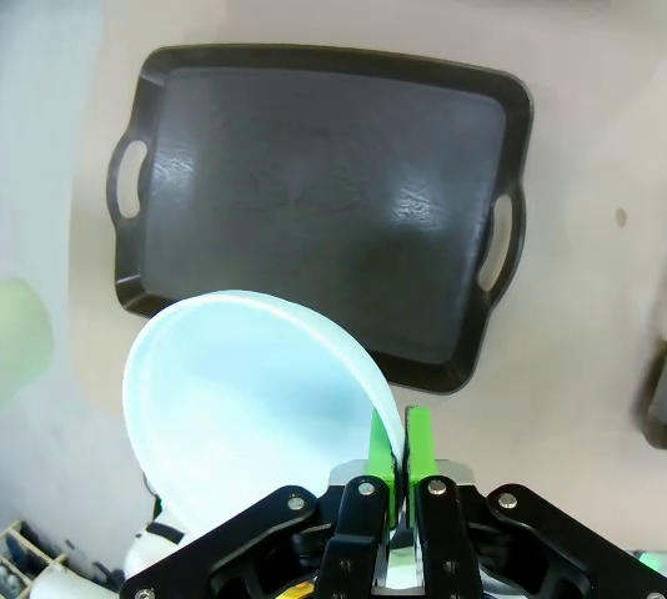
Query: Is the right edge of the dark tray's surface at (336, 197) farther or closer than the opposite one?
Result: Closer
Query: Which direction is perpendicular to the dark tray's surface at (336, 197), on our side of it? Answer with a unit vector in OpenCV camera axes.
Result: x=-0.29, y=0.22, z=-0.93
